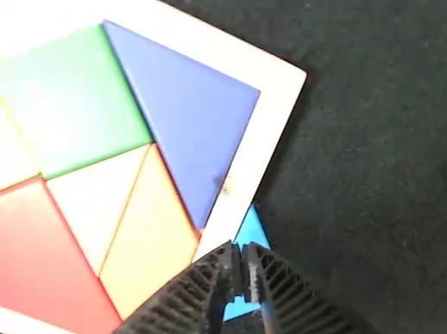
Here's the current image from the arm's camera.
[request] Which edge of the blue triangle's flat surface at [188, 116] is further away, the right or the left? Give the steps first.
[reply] Normal (right, down, forward): (-0.08, 0.15, -0.99)
Result: Left.
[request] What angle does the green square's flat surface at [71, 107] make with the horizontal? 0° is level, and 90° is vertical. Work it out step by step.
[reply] Normal (right, down, forward): (-0.09, 0.13, -0.99)
Up: (-0.09, 0.15, -0.98)
Result: 1°.
